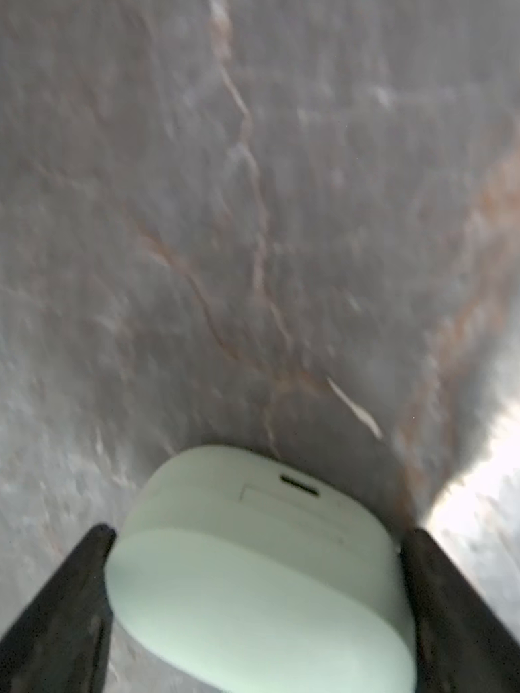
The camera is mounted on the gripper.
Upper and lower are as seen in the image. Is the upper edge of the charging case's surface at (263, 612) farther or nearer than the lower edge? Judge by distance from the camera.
nearer
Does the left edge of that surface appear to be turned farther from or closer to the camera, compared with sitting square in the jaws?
farther
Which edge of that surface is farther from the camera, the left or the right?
left
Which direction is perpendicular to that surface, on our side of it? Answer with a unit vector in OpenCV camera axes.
[-0.20, 0.42, -0.89]
